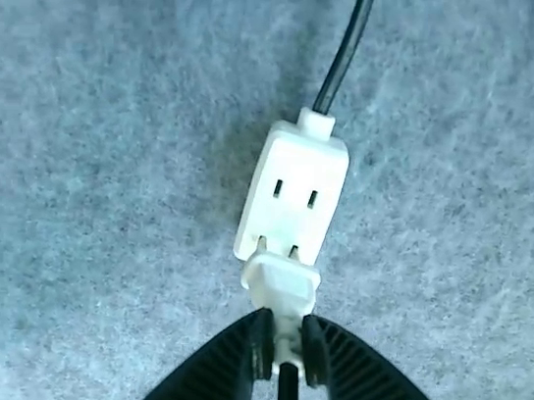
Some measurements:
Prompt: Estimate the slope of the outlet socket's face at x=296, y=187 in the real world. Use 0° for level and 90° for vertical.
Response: 2 degrees

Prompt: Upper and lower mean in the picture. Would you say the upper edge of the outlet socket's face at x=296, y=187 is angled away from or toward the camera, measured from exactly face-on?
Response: toward

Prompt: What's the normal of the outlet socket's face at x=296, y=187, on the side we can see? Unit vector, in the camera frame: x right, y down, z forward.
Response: x=-0.04, y=0.30, z=-0.95

